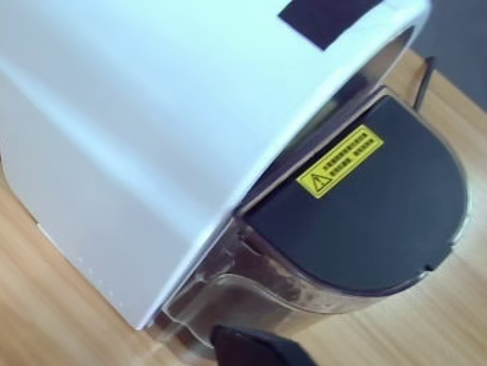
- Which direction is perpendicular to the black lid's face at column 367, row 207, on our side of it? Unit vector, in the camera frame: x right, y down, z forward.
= (0.36, -0.56, -0.75)
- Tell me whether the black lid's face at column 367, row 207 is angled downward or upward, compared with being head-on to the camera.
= Upward
